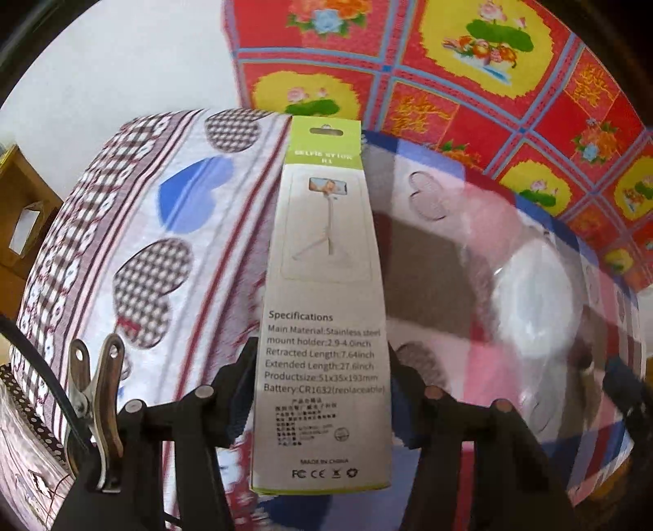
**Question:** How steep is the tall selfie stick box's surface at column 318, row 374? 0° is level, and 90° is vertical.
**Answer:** 9 degrees

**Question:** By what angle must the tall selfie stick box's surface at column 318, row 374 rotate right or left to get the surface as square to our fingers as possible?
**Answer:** turn it left by 6 degrees

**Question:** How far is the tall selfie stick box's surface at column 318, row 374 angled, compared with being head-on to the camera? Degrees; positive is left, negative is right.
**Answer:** -6

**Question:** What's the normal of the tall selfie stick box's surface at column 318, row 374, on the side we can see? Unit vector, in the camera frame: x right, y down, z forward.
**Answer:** [0.12, -0.53, -0.84]

